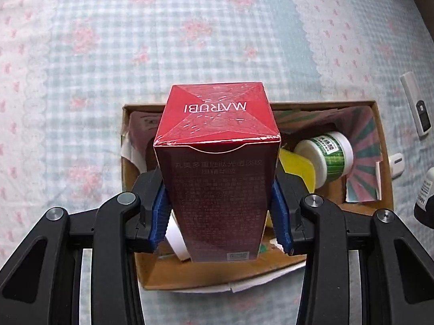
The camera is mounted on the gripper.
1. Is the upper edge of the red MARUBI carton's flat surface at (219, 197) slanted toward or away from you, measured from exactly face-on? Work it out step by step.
Normal (right, down, forward): (0.01, 0.71, -0.70)
Result: Toward.
